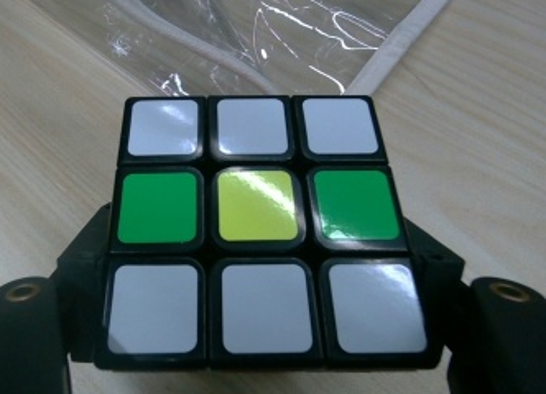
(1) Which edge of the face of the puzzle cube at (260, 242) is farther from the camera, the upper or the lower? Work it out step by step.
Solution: Normal (right, down, forward): (0.13, -0.46, -0.88)
Result: the upper edge
